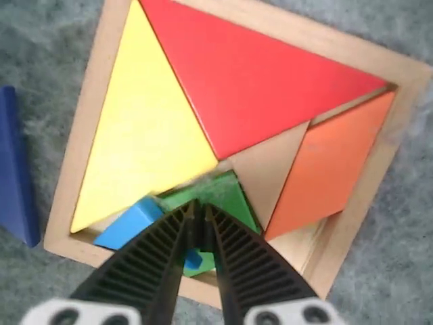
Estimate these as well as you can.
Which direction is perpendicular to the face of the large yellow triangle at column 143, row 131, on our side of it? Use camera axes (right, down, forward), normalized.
(-0.06, 0.20, -0.98)

